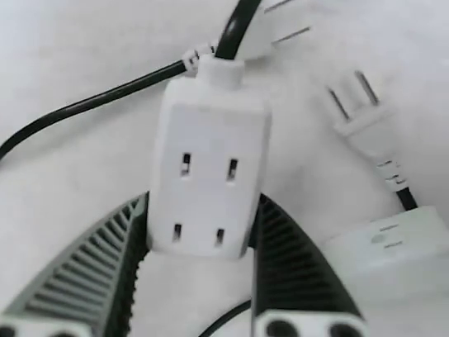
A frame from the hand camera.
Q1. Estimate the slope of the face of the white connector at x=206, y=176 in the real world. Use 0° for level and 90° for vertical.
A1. 4°

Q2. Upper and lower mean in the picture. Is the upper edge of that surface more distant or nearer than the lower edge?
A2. nearer

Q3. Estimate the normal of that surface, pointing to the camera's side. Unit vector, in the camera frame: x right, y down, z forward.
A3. x=0.03, y=0.36, z=-0.93

